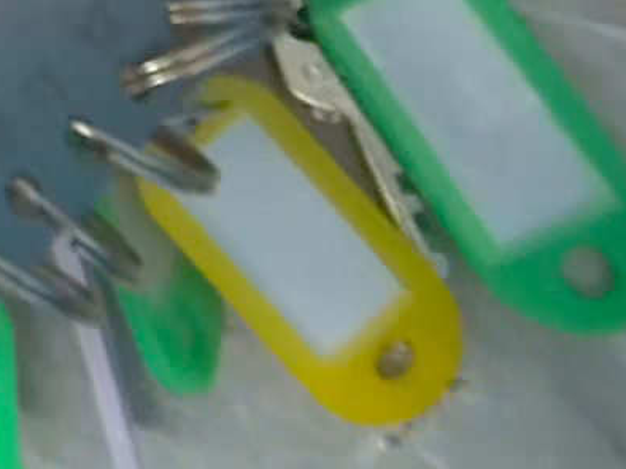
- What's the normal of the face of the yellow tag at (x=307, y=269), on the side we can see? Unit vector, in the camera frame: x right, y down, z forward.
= x=0.39, y=0.32, z=-0.86
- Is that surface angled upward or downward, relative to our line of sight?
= Downward.
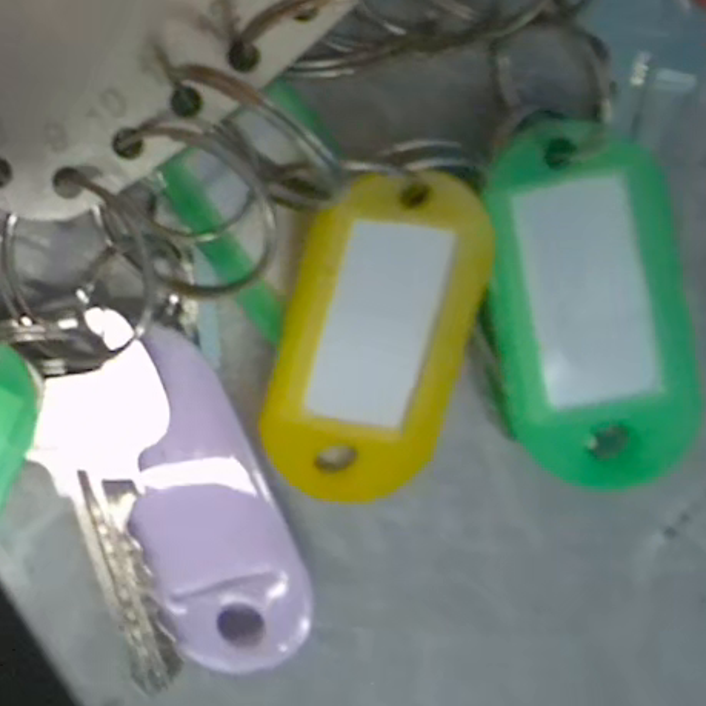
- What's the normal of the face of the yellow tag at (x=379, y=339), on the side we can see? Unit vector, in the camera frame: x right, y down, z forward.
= x=0.34, y=0.51, z=-0.79
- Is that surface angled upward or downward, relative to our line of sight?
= Downward.
